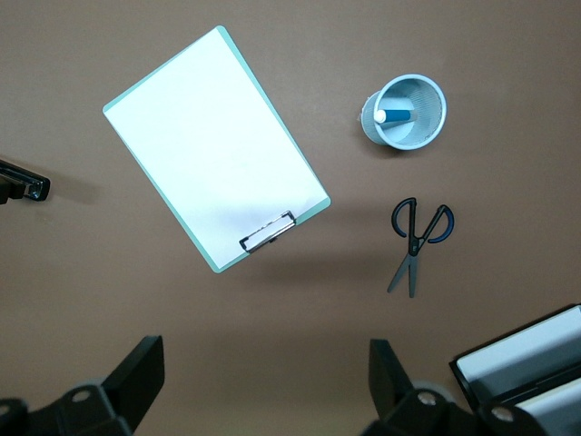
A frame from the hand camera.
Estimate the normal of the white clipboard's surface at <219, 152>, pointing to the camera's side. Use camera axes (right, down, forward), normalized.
x=-0.02, y=0.18, z=-0.98
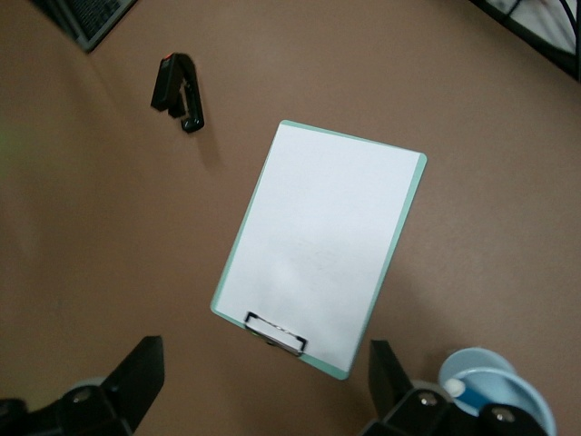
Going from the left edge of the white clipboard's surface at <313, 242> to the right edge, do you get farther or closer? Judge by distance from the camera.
closer
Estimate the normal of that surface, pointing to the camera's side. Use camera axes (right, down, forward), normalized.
x=-0.36, y=-0.17, z=-0.92
